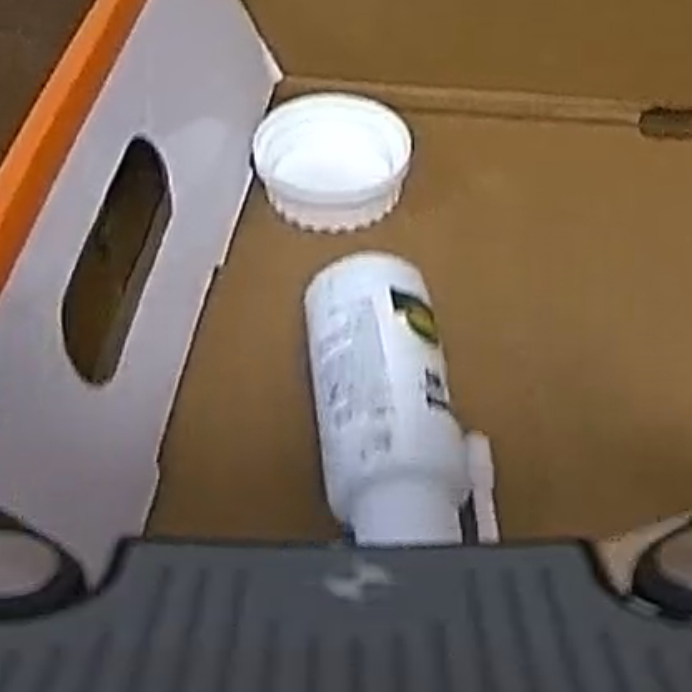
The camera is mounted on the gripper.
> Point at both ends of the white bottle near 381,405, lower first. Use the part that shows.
411,552 and 352,257
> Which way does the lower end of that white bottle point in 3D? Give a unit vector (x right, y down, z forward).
(0.14, 0.78, -0.60)
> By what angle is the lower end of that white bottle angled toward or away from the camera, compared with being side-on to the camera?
35 degrees toward
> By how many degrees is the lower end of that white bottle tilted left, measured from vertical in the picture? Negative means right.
-11
